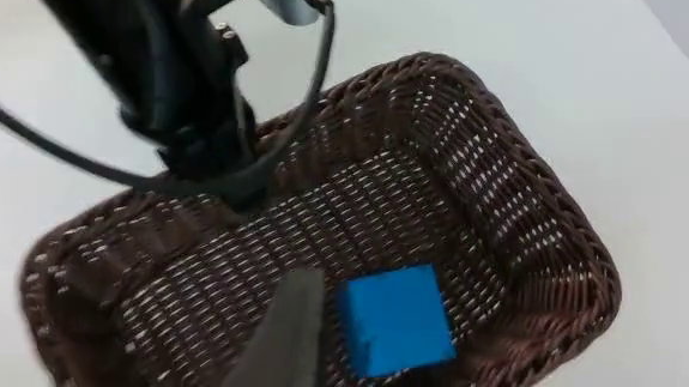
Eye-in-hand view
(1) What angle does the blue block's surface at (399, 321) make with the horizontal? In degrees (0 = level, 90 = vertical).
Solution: 3°
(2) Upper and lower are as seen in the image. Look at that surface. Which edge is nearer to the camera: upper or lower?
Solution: lower
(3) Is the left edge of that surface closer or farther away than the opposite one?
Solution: closer
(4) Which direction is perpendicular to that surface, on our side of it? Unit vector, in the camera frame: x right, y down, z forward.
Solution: (0.13, -0.30, -0.94)
